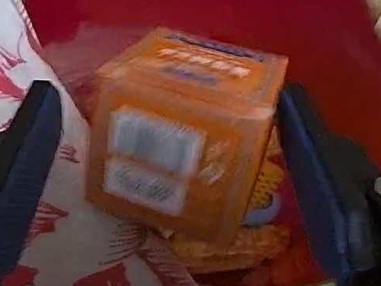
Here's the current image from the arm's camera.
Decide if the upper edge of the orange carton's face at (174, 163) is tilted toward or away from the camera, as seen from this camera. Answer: Toward.
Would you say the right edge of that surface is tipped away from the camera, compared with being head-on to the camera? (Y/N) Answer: N
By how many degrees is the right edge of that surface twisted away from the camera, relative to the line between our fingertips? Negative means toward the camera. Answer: -19
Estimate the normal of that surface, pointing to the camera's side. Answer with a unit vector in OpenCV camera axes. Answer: x=-0.28, y=0.44, z=-0.85
